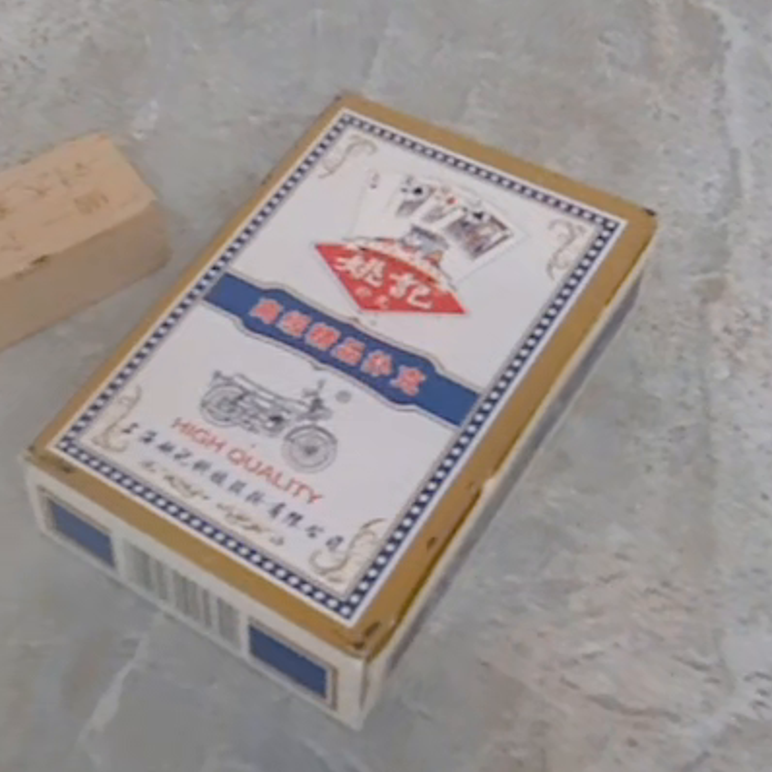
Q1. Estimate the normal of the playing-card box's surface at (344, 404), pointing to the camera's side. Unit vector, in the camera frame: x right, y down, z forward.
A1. [-0.04, -0.59, -0.80]

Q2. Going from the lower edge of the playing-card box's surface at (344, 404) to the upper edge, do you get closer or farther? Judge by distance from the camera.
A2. farther

